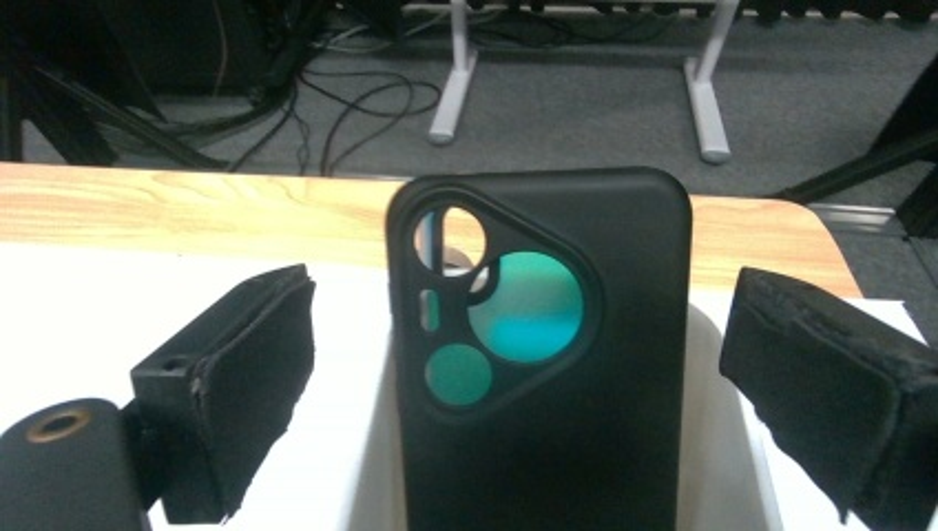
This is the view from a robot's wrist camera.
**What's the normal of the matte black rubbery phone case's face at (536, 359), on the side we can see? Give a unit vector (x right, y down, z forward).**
[-0.02, 0.15, -0.99]

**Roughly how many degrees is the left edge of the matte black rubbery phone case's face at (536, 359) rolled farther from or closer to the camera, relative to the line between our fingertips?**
Farther from the camera by 1°

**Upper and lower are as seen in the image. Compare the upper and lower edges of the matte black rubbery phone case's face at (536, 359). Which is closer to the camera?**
The upper edge

